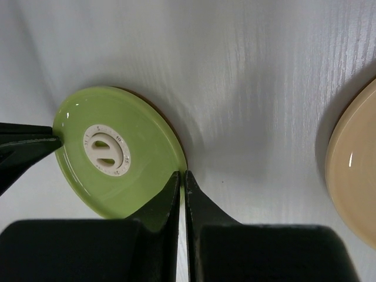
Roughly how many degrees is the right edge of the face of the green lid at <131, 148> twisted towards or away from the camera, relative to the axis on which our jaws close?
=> towards by 21 deg
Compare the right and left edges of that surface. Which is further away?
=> left
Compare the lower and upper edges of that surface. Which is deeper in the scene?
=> lower
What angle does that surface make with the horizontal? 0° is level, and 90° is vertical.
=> 2 deg
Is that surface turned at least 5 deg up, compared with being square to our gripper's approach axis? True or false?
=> true
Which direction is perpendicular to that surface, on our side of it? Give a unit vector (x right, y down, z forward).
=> (-0.35, 0.36, -0.86)
